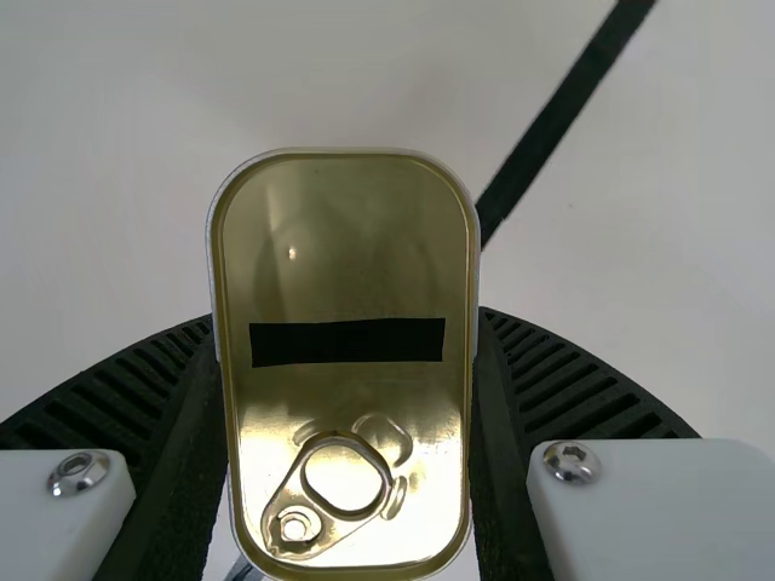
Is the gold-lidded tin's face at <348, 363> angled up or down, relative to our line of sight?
Down.
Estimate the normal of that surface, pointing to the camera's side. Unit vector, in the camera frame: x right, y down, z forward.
x=0.04, y=0.10, z=-0.99
